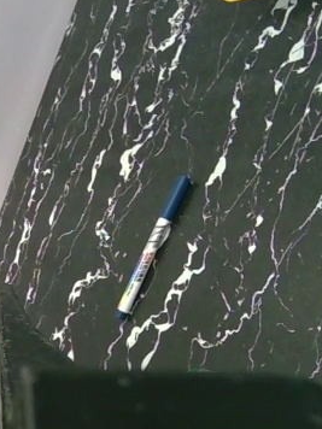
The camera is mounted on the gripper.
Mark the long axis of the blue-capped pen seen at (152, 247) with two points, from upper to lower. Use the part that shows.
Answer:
(187, 175) and (118, 318)
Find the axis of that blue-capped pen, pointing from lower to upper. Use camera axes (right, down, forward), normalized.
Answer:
[0.41, -0.91, 0.07]
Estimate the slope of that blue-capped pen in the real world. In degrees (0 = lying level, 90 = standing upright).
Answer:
1 degree.
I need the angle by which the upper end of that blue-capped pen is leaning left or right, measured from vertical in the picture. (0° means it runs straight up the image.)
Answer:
Right by 26 degrees.
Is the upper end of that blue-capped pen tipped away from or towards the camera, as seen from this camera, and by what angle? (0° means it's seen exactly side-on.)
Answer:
0 degrees.
